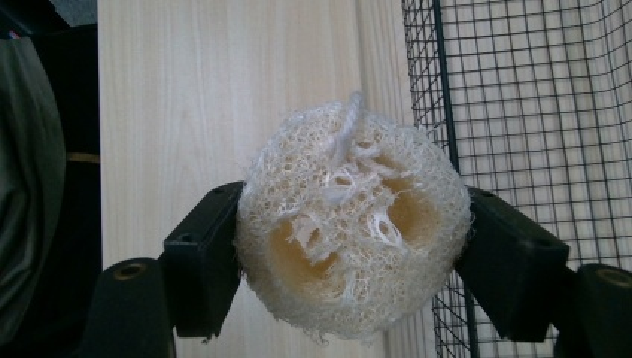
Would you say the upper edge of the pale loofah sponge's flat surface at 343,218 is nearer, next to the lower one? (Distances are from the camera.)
yes
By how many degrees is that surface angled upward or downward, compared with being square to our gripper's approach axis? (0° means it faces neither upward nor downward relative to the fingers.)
9° up
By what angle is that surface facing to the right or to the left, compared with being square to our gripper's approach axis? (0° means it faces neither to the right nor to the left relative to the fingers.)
1° left
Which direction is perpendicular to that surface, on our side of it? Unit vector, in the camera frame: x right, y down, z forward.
[-0.02, 0.16, -0.99]
